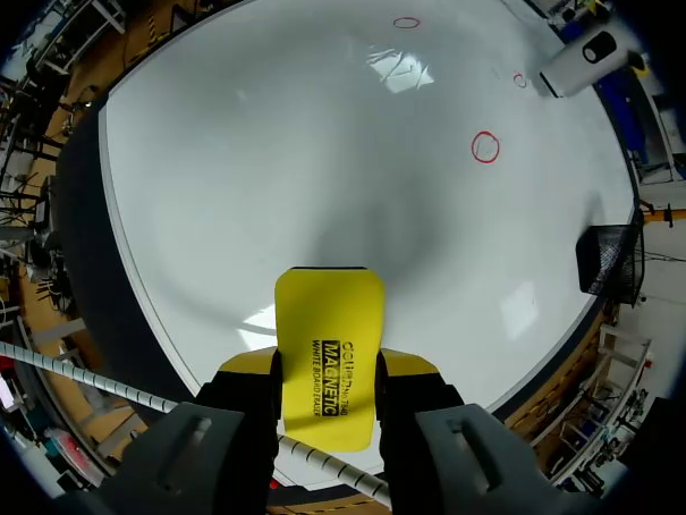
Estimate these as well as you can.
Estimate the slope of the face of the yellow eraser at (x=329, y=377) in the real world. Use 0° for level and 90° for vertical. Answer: 2 deg
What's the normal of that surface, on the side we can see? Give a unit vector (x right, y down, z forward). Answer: [0.04, 0.03, -1.00]
